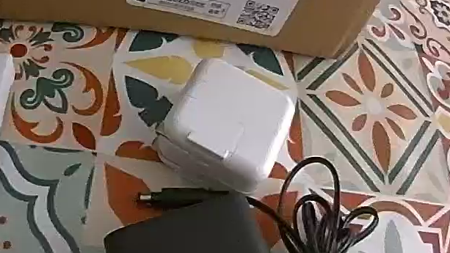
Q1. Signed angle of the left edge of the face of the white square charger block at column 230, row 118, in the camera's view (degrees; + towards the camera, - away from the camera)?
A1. 20

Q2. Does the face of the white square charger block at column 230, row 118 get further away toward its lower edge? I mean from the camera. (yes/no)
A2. No

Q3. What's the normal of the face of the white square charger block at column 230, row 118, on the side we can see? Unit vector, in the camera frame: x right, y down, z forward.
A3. (0.29, -0.49, -0.82)

